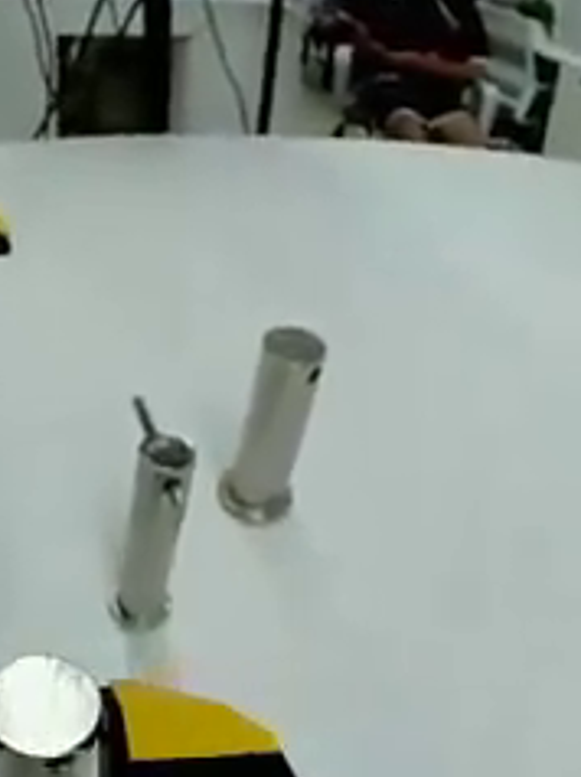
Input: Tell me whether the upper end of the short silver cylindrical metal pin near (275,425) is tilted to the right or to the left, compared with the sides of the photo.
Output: To the right.
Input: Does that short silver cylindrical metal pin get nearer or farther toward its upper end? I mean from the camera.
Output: Nearer.
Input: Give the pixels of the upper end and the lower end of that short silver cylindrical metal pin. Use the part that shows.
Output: (300,327) and (246,521)
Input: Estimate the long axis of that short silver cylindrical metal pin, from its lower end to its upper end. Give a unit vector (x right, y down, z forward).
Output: (0.22, -0.80, -0.56)
